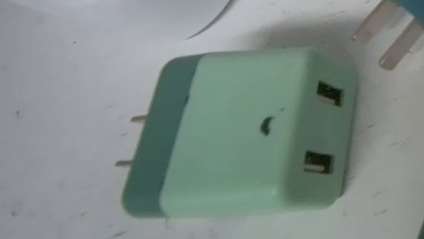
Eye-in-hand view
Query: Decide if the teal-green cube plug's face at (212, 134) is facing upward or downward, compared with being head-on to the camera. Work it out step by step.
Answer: Normal (right, down, forward): x=-0.67, y=-0.22, z=-0.71
Result: Upward
